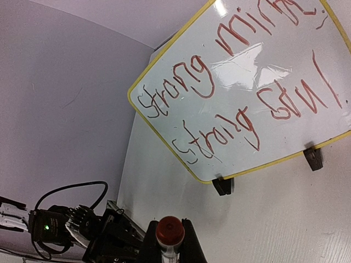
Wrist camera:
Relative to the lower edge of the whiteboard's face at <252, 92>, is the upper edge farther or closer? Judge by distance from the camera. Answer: Closer.
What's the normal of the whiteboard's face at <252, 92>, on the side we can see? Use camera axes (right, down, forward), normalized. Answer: [-0.44, 0.60, -0.67]
